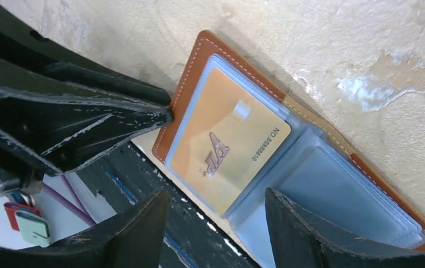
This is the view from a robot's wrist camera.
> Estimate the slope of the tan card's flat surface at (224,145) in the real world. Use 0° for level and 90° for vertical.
3 degrees
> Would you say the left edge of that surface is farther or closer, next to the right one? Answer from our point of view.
farther
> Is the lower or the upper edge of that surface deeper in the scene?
the lower edge
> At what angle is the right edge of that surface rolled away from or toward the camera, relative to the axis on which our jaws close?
38 degrees toward the camera
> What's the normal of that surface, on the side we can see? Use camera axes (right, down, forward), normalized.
(-0.63, 0.27, -0.73)
